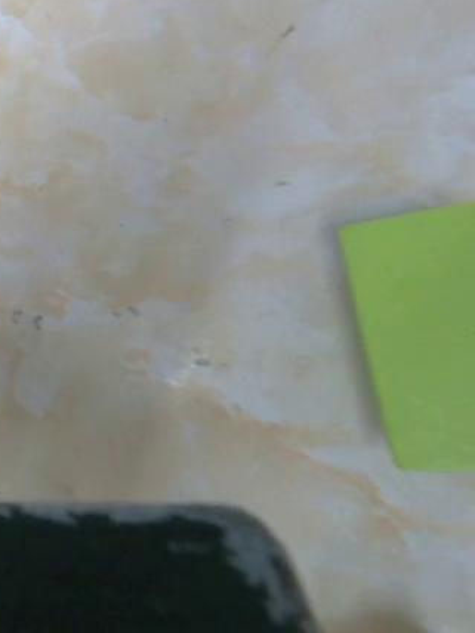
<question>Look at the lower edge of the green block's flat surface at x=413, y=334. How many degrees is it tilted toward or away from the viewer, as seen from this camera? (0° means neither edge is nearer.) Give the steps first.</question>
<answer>Normal (right, down, forward): x=-0.09, y=-0.06, z=-0.99
Result: 2° toward</answer>
